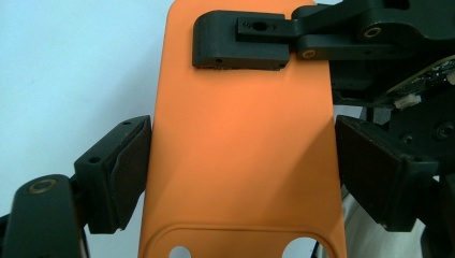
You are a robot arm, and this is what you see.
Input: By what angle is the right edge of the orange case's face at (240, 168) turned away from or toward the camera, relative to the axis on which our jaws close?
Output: 3° away.
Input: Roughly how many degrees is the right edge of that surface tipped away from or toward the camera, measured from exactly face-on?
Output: 6° away.
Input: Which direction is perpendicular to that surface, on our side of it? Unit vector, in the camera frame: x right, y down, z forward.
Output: [0.05, -0.20, -0.98]
